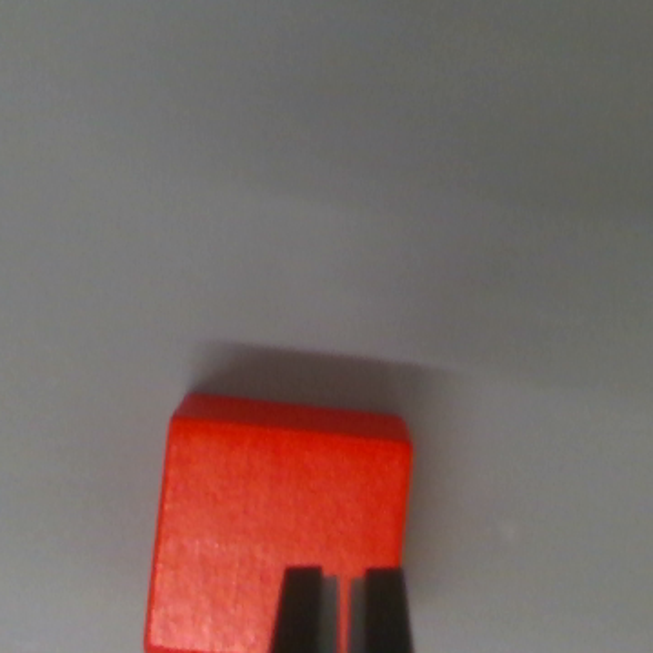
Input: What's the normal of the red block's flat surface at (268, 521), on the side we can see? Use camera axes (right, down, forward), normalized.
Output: x=0.02, y=0.13, z=-0.99
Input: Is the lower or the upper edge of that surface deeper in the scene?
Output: The lower edge
